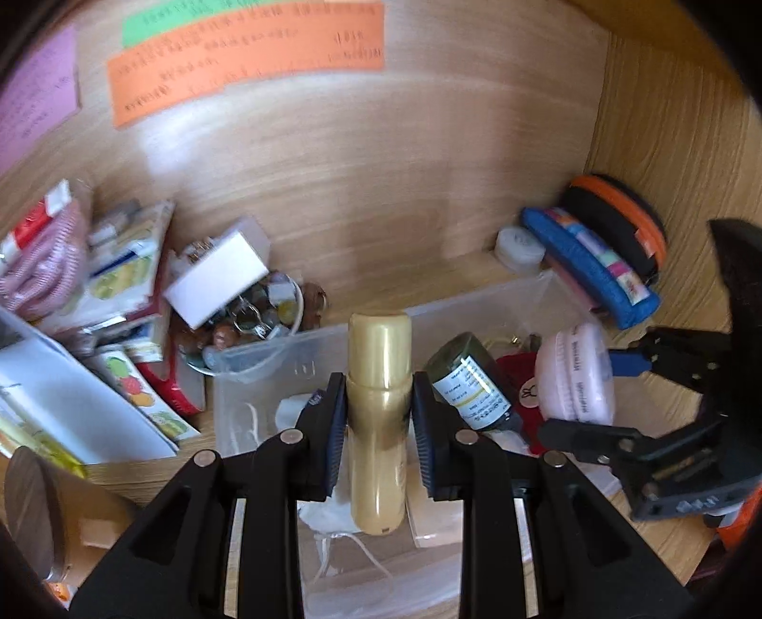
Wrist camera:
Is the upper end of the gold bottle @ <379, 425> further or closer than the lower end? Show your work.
Ends: upper <381, 313>; lower <378, 535>
Axis, lower to upper (right, down, forward): [0.02, -0.99, -0.11]
Result: closer
